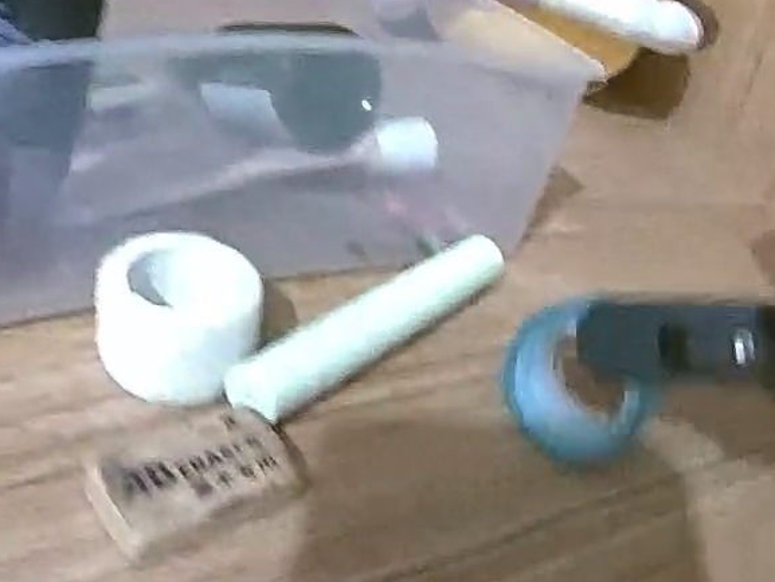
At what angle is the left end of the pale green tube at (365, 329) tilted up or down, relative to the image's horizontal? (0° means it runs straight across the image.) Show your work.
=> Ends: left (232, 409); right (498, 251)
Result: Down by 31°
